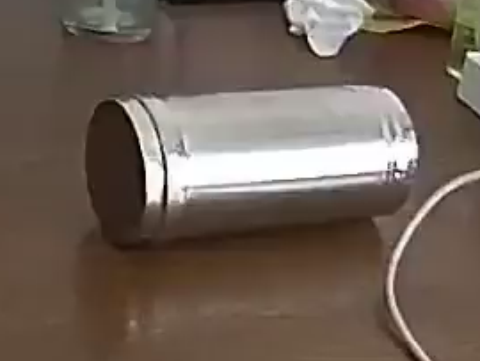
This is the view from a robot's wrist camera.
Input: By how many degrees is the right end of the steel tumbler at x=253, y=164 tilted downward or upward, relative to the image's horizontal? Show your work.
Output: Ends: right x=420, y=150; left x=84, y=180
Result: Up by 5 degrees
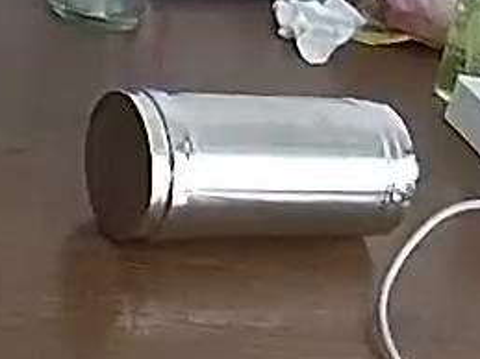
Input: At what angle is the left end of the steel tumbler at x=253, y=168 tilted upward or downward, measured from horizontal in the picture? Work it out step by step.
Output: Ends: left x=84, y=171; right x=419, y=168
Result: 0 degrees
